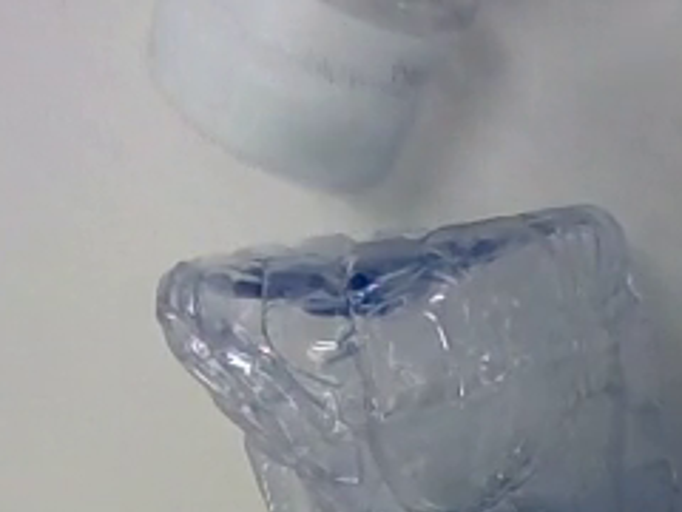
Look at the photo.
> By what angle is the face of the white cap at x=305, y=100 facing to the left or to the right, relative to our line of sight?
39 degrees to the left
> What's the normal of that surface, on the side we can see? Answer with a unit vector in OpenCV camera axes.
(-0.61, 0.09, -0.78)
